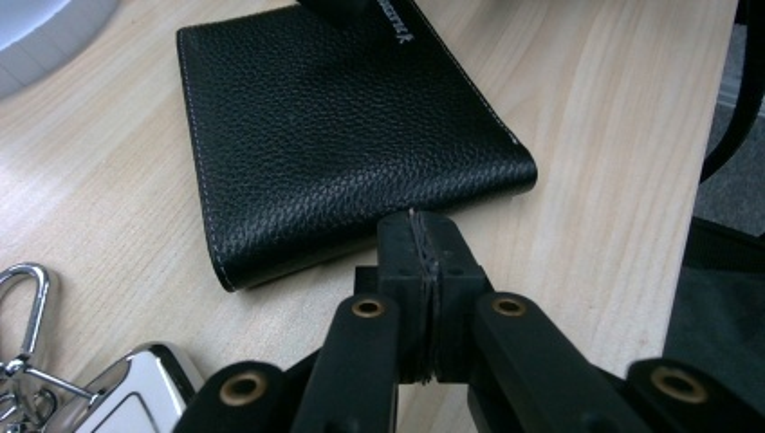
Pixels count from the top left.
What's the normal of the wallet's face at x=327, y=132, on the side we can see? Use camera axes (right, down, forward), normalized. (-0.01, -0.49, -0.87)
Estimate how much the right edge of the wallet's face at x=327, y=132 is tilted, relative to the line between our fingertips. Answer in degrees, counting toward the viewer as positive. 1
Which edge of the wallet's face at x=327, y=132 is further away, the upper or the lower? The upper edge.
